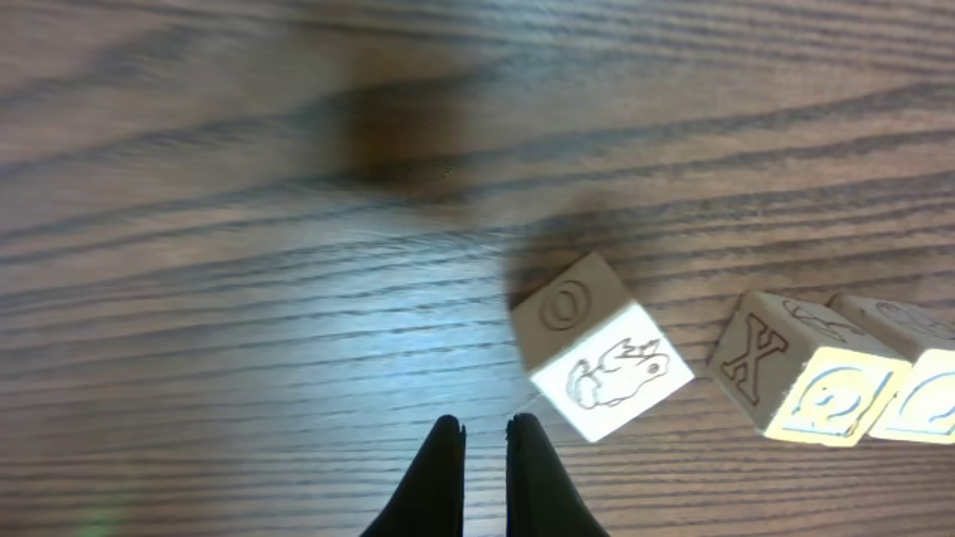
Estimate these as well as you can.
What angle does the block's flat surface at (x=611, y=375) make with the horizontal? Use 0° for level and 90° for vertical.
4°
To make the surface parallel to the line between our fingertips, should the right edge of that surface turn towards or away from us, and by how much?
Turn it towards us by 4°
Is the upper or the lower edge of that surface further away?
Lower
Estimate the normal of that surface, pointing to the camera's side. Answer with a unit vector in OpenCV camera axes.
[0.07, 0.36, -0.93]
